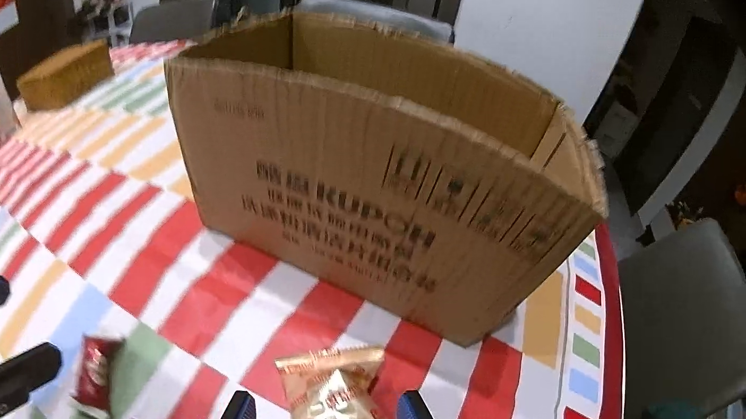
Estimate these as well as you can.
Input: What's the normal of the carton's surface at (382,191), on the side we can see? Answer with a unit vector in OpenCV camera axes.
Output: [-0.38, 0.62, -0.69]
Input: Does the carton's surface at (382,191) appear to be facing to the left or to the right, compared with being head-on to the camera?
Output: Left.
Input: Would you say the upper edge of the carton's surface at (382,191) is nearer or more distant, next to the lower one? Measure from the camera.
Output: Nearer.
